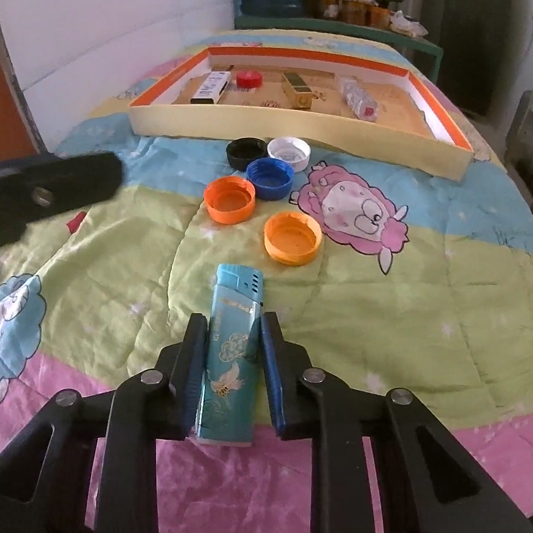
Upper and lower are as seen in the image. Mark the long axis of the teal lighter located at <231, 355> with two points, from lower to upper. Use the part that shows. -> <223, 444> and <239, 265>
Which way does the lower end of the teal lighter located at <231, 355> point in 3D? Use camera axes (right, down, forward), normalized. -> x=-0.03, y=0.89, z=-0.46
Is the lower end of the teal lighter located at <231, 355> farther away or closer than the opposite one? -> Closer
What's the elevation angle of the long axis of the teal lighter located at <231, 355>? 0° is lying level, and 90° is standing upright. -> 7 degrees
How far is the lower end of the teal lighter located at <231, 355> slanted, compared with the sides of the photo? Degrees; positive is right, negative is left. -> -5
